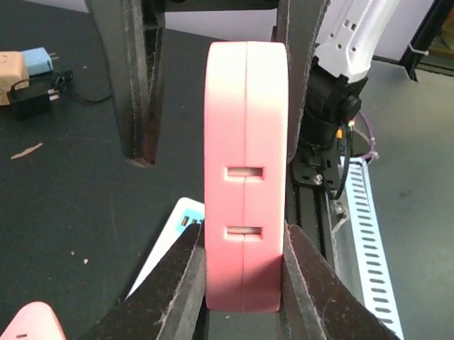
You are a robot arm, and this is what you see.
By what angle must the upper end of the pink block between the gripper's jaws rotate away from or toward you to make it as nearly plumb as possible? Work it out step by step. Ends: upper (250, 42); lower (241, 311)
Axis, lower to upper (right, down, forward): (0.02, -0.96, -0.28)
Up: (0.16, -0.62, -0.77)
Result: turn it toward me by 33 degrees
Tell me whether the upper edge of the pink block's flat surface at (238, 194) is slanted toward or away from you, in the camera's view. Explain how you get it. Normal (right, down, forward): (-0.04, 0.29, -0.96)
Result: toward me
